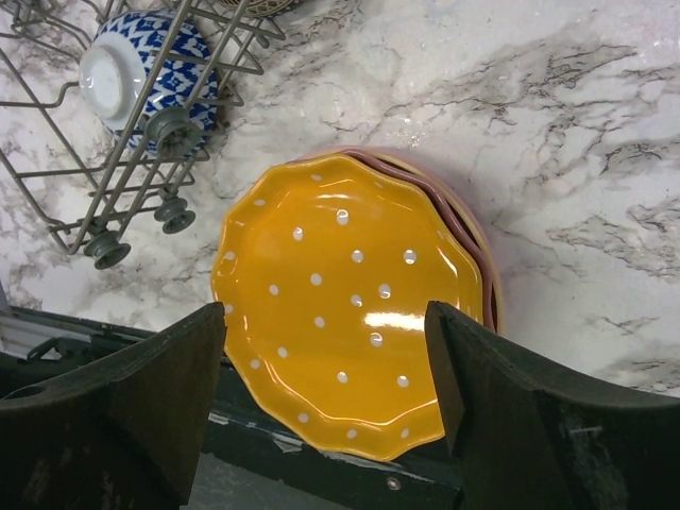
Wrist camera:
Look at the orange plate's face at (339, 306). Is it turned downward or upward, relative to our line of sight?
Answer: down
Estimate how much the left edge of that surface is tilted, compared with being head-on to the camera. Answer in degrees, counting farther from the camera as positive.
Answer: 30
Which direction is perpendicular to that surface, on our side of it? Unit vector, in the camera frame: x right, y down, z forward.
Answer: (-0.48, 0.19, -0.85)
